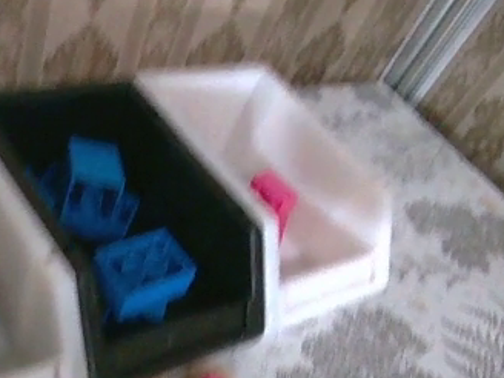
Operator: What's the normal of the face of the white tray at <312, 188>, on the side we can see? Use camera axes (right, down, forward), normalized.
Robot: [-0.65, 0.09, -0.75]
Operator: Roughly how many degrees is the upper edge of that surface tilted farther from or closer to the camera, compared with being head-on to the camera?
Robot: 6 deg closer to the camera
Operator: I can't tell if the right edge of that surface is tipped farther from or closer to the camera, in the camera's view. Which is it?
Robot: Closer to the camera
